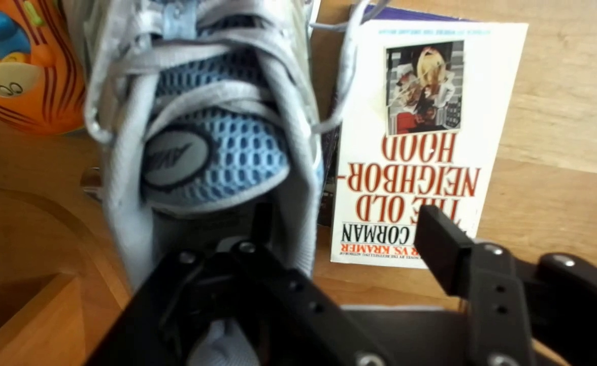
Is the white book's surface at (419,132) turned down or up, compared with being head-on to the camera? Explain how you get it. Normal (right, down, forward): [-0.04, 0.37, -0.93]
Result: down
